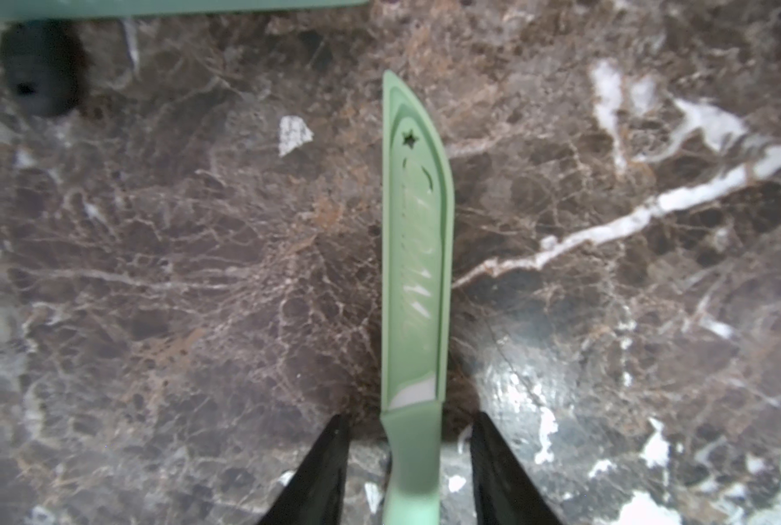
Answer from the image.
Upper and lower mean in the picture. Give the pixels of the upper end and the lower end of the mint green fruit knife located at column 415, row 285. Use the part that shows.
column 413, row 71 and column 416, row 524

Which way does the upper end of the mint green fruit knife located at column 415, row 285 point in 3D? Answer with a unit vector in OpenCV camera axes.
[-0.02, -0.99, -0.14]

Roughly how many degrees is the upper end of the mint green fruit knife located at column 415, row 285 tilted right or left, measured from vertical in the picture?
0 degrees

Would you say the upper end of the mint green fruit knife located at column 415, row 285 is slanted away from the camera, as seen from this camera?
nope

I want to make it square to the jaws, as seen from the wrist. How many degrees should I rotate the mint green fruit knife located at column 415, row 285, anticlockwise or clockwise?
0 degrees

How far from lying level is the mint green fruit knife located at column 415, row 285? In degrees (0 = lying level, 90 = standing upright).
4 degrees

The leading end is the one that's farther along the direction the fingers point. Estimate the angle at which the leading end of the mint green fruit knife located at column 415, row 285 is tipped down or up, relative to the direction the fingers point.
up by 71 degrees

